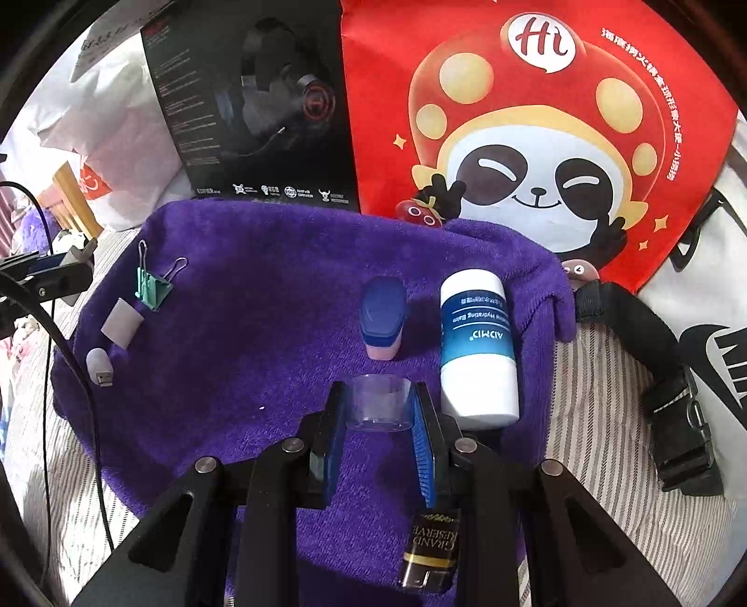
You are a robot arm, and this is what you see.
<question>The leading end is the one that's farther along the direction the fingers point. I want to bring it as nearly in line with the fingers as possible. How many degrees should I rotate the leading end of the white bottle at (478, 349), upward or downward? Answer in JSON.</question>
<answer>{"turn": "down", "degrees": 44}</answer>
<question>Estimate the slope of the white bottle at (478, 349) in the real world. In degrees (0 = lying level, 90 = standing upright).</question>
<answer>0°.</answer>
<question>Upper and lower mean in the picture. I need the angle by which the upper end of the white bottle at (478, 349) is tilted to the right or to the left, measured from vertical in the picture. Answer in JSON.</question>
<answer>{"direction": "left", "degrees": 5}</answer>
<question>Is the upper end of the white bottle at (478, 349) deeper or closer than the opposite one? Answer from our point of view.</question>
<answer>Deeper.</answer>
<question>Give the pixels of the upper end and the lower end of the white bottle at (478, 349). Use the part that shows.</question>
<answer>(468, 269) and (482, 430)</answer>
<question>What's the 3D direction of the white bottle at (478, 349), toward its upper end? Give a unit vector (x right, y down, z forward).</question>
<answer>[0.09, -0.82, 0.56]</answer>
